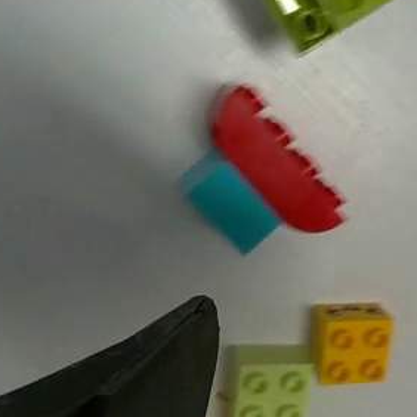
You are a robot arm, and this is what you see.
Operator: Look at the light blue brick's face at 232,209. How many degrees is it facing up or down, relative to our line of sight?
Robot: down by 14 degrees
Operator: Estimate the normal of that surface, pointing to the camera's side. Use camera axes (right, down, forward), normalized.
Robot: x=0.08, y=0.24, z=-0.97
